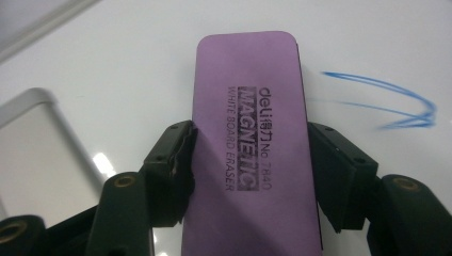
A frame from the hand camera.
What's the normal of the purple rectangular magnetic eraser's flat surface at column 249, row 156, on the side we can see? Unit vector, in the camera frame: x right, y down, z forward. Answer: x=-0.08, y=-0.27, z=-0.96
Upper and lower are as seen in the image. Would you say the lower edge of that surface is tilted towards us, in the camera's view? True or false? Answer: true
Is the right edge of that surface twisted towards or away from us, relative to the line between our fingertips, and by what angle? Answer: towards us by 5°
